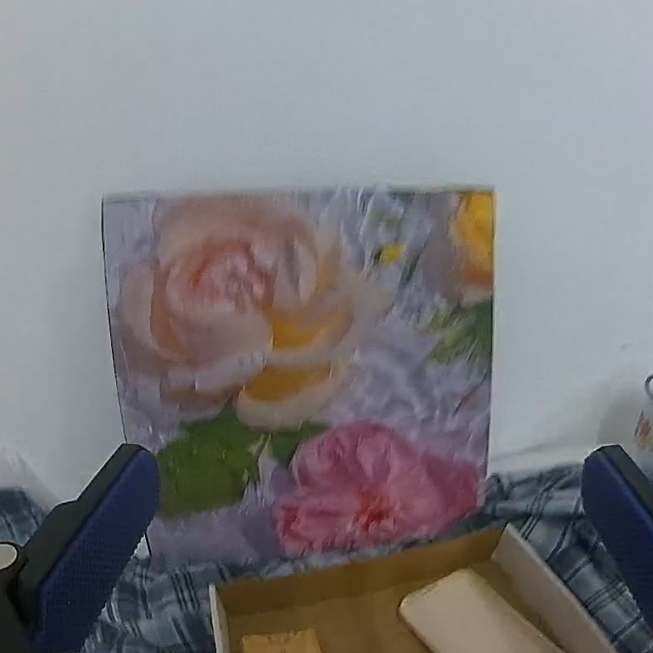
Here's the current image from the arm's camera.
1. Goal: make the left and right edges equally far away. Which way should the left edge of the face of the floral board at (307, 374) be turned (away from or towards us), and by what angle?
turn it 7° away from us
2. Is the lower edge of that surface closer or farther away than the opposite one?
farther away
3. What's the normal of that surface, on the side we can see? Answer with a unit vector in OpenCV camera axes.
[0.16, 0.16, -0.97]
